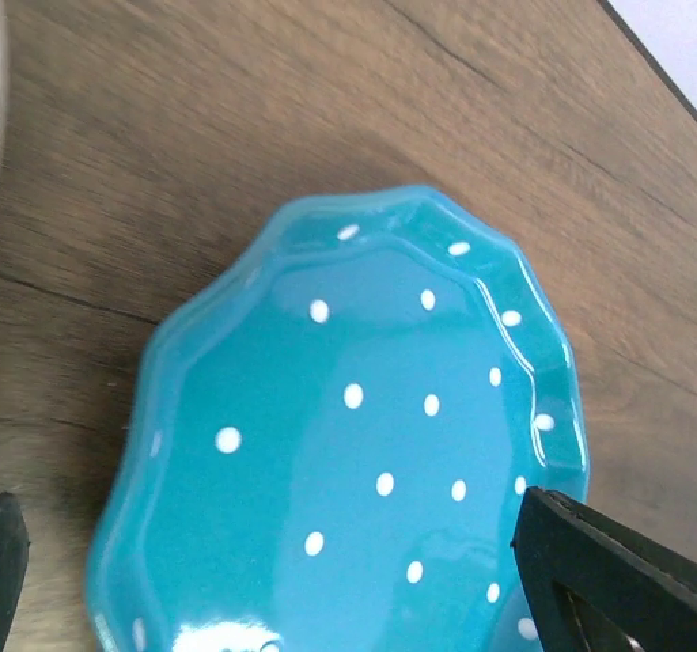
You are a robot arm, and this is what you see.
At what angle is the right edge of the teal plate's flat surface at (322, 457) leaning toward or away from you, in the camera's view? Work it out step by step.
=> Normal (right, down, forward): x=0.65, y=0.00, z=-0.76
Result: away from me by 38°
